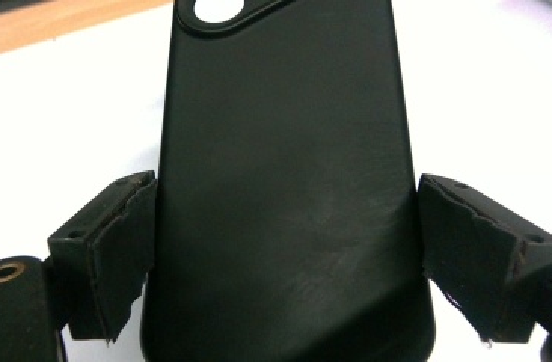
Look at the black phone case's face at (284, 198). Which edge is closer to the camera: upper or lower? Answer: The lower edge
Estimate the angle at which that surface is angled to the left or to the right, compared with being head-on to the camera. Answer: 4 deg to the right
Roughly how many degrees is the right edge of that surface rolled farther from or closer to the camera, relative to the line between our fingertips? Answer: 1 deg closer to the camera
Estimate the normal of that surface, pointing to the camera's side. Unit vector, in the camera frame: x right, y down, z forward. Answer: (0.04, -0.23, -0.97)
